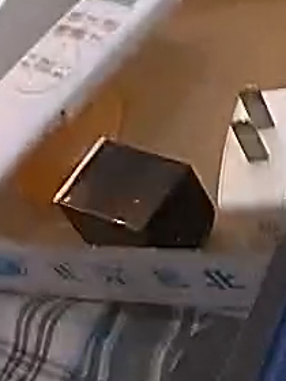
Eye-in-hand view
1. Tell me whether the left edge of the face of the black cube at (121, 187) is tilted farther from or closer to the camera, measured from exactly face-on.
farther
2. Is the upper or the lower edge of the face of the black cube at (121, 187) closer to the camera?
lower
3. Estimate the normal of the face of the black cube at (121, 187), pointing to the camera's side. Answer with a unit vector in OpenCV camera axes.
[-0.40, -0.61, -0.68]
